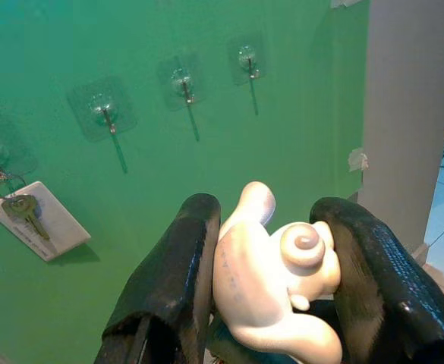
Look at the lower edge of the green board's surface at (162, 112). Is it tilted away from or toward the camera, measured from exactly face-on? away from the camera
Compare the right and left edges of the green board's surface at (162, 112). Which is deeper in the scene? the right edge
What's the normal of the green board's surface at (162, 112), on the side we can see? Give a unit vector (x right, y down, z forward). (0.53, 0.32, -0.78)
